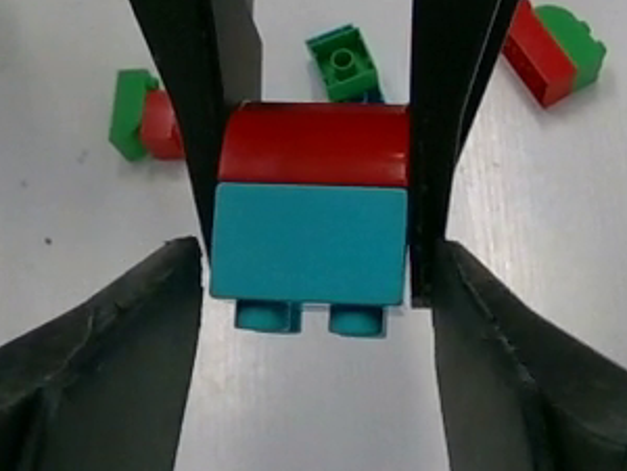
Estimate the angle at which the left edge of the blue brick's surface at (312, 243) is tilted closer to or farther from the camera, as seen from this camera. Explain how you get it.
Normal (right, down, forward): [-0.12, -0.24, -0.96]
Result: farther by 7°

